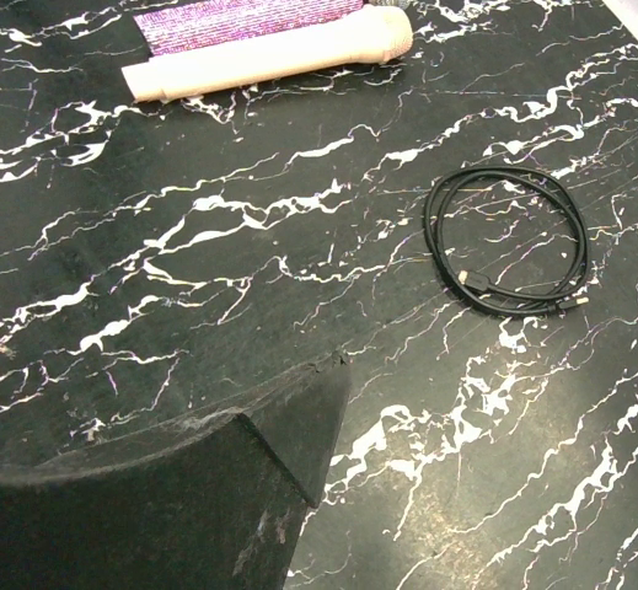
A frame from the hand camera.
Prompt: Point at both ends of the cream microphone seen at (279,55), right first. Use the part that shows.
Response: (412,30) and (127,84)

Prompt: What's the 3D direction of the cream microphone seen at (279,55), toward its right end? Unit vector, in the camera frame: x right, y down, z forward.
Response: x=0.93, y=-0.37, z=0.07

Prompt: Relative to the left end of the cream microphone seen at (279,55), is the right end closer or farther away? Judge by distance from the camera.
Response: Farther away.

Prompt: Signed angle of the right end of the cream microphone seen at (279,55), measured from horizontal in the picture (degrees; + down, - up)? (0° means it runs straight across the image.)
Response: -11

